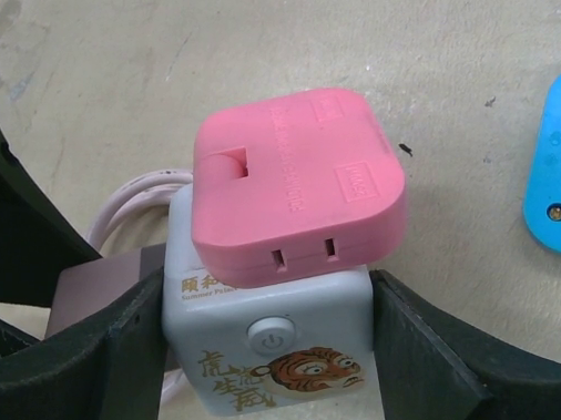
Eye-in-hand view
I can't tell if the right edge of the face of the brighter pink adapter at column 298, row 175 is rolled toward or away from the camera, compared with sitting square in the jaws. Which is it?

toward

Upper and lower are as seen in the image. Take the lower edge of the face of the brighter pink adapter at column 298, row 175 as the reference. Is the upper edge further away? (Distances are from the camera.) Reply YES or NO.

YES

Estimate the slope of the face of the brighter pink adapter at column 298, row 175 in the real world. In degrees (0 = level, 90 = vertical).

34°

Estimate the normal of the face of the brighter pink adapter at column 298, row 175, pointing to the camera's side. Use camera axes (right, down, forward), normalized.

(-0.20, -0.67, -0.71)

